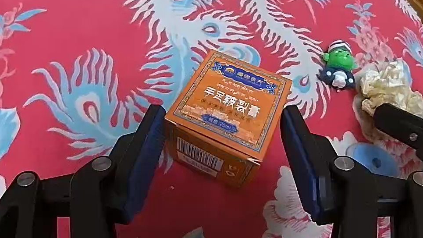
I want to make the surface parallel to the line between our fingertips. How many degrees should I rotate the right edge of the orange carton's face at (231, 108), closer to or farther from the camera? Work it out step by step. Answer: Normal (right, down, forward): (0.08, -0.45, -0.89)
Line between the fingertips: (1.00, 0.01, -0.04)
Result: Turn it 6 degrees closer to the camera
